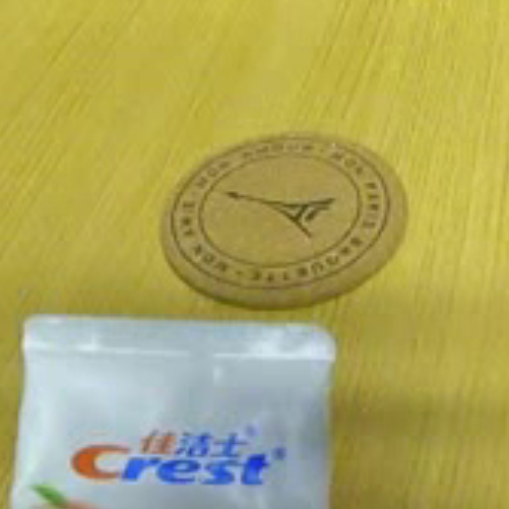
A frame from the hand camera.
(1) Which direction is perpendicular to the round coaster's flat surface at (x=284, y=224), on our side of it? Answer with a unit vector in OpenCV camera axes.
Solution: [-0.14, -0.65, -0.75]
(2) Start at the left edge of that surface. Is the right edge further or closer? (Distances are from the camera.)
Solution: Closer
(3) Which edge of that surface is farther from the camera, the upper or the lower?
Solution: Upper
